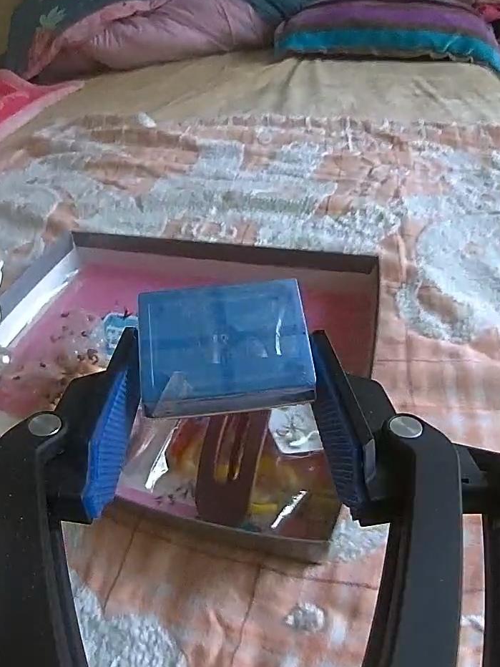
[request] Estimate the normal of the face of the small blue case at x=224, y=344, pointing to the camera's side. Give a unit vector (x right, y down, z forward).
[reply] x=-0.01, y=-0.25, z=-0.97
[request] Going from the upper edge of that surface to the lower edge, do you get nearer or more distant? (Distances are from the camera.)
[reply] Nearer.
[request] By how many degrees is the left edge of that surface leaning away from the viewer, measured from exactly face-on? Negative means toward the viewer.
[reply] 4
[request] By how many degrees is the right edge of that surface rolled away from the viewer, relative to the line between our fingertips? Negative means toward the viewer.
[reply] -4
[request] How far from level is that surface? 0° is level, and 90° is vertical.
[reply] 29 deg.
